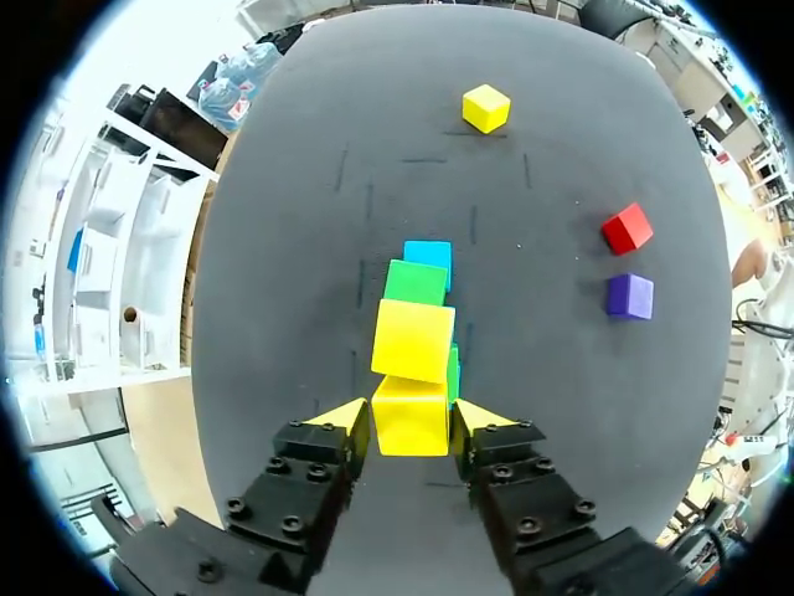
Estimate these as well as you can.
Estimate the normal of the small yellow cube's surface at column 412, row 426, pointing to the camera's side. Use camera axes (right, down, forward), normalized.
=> x=-0.14, y=-0.02, z=-0.99
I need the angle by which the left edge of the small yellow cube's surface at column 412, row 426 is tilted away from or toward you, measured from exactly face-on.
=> Away by 5 degrees
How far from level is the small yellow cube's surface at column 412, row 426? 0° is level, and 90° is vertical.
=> 5 degrees
